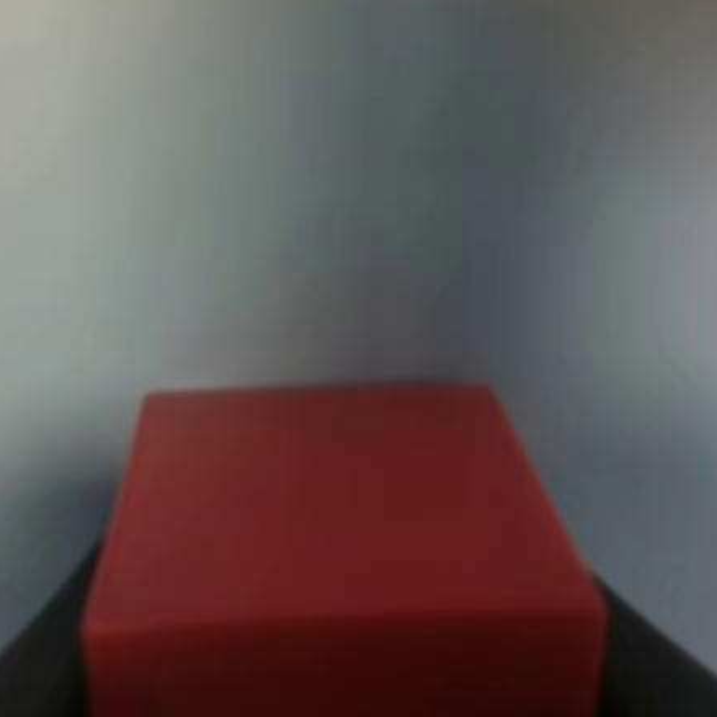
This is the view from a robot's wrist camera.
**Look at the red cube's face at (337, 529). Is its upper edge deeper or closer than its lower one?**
deeper

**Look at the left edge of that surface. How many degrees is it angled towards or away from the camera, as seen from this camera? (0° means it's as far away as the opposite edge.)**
3° towards the camera

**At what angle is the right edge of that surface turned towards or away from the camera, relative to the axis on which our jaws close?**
0°

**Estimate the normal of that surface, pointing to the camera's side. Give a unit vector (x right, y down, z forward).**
[0.04, -0.83, -0.55]

